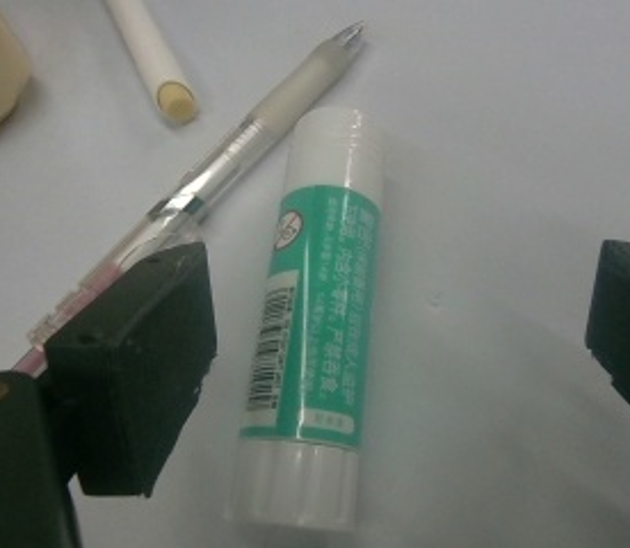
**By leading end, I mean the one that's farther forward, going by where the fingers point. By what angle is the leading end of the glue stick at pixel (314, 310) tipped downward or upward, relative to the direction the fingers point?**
45° up

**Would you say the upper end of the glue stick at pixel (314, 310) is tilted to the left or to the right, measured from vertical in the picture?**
right

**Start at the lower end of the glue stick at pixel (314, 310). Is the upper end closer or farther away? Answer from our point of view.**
farther away

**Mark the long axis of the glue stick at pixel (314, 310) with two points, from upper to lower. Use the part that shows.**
(344, 108) and (284, 526)

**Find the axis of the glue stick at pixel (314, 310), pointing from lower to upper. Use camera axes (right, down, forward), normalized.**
(0.13, -0.89, 0.44)

